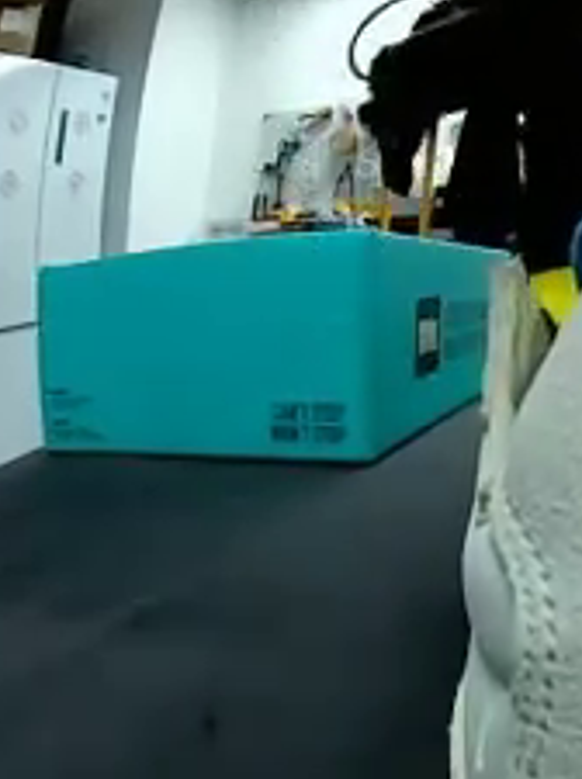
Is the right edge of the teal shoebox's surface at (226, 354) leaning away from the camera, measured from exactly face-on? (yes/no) No
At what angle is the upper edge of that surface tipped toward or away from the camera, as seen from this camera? Toward the camera by 8°
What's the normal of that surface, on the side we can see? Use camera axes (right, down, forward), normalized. x=-0.48, y=0.16, z=-0.86
